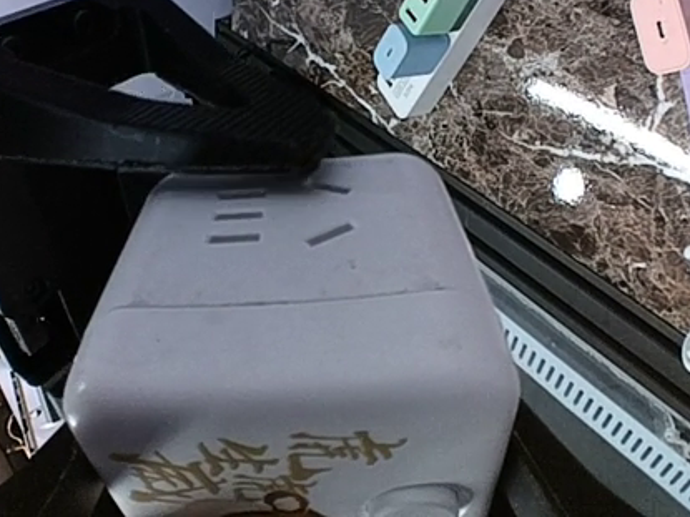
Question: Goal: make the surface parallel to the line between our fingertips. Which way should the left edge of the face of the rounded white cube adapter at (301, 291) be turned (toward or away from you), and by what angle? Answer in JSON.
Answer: {"turn": "toward", "degrees": 3}

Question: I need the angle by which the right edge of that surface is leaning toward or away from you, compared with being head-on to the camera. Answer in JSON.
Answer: {"direction": "toward", "degrees": 5}

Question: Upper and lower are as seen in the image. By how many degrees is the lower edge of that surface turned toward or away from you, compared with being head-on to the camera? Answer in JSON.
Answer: {"direction": "toward", "degrees": 48}

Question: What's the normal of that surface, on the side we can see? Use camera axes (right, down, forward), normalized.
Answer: [-0.02, -0.78, -0.62]

